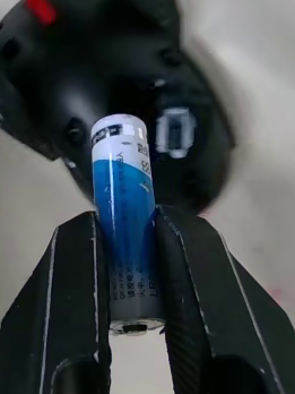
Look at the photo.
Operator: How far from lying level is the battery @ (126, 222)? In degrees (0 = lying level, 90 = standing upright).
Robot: 23 degrees.
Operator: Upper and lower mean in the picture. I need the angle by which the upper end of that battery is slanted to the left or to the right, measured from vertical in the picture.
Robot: Left by 6 degrees.
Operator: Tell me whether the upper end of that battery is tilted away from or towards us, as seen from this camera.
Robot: Away.
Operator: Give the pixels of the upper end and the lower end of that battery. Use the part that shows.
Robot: (115, 114) and (137, 333)
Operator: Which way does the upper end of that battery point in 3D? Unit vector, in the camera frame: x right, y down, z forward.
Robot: [-0.11, -0.79, 0.60]
